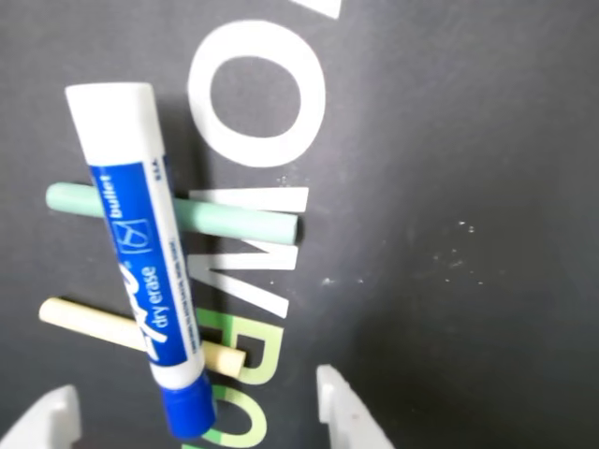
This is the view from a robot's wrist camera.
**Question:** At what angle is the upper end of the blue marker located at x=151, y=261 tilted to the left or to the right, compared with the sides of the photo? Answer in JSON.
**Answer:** {"direction": "left", "degrees": 15}

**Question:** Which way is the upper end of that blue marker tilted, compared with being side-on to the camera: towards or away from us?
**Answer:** Towards.

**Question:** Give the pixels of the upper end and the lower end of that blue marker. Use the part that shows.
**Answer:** x=105, y=83 and x=196, y=437

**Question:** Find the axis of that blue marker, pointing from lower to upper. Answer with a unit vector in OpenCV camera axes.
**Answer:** [-0.04, -0.92, -0.39]

